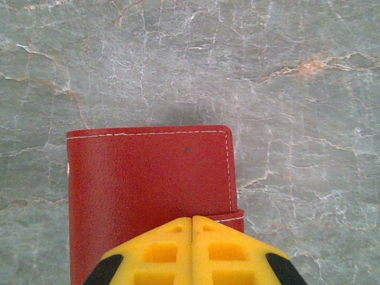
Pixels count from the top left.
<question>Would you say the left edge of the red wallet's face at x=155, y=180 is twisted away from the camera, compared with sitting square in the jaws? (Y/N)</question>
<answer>N</answer>
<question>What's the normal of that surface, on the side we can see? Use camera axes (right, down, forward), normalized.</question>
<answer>x=0.22, y=-0.04, z=-0.97</answer>
